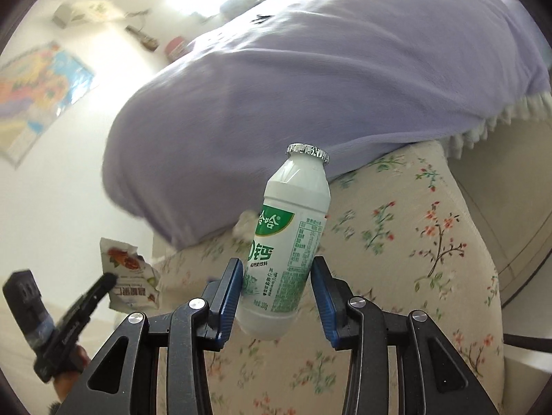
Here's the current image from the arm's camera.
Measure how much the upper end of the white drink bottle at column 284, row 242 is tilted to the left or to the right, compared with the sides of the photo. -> 14° to the right
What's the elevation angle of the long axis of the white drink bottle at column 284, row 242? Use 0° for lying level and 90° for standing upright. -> 17°
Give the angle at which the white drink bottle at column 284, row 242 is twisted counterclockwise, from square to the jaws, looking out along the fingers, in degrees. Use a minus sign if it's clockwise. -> -13
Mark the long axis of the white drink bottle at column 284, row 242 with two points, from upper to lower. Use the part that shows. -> column 307, row 145 and column 259, row 339
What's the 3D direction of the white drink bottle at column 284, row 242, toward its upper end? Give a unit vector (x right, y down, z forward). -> (0.23, -0.97, -0.03)
